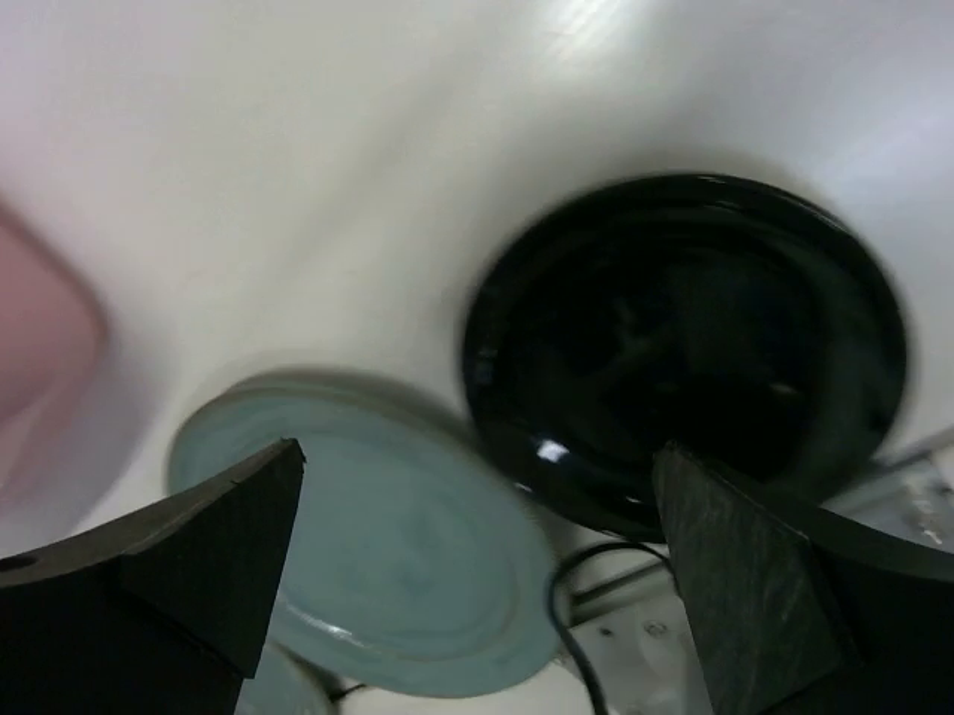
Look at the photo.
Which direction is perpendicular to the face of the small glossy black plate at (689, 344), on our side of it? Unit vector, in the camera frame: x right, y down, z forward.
x=-0.27, y=0.48, z=-0.84
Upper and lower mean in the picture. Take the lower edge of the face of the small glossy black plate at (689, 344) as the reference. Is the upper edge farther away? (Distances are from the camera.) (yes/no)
no
